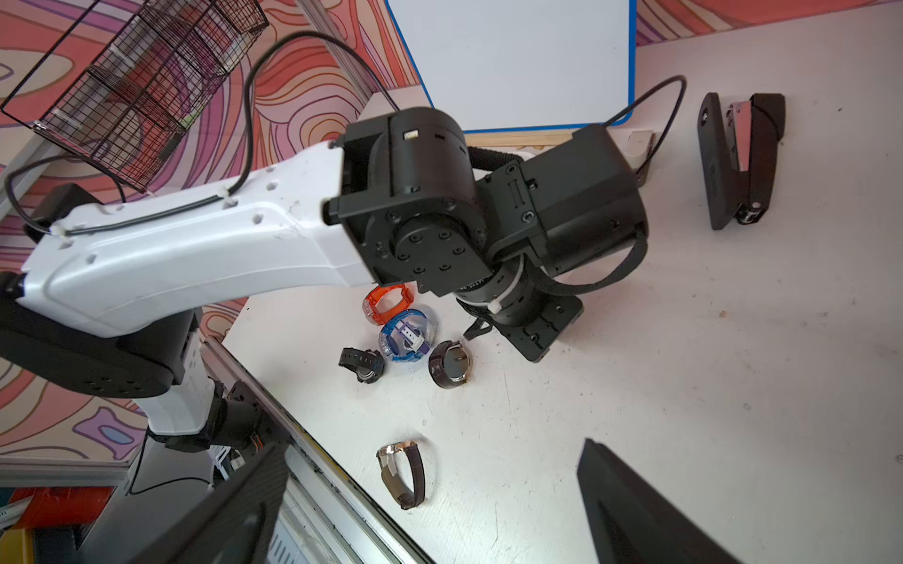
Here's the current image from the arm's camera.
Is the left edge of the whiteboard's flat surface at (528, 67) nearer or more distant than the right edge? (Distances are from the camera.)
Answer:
more distant
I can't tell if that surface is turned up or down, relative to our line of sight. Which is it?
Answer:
down
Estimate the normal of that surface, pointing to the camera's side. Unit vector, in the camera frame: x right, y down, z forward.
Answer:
(-0.45, 0.82, -0.36)
